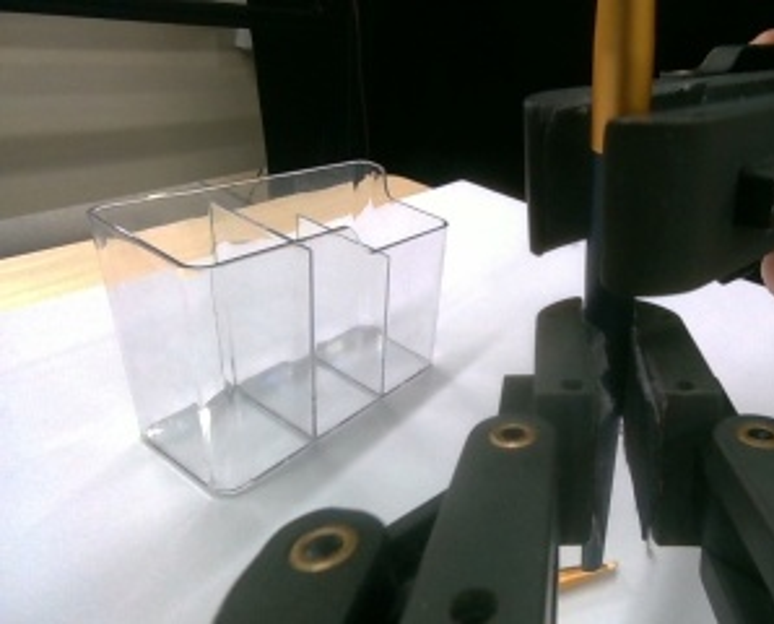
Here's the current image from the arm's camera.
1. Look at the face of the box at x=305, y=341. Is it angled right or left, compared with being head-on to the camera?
Right
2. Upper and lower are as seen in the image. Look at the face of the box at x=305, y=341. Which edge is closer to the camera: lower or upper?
Upper
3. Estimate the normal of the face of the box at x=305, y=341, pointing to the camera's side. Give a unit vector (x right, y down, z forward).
x=0.70, y=0.41, z=-0.59
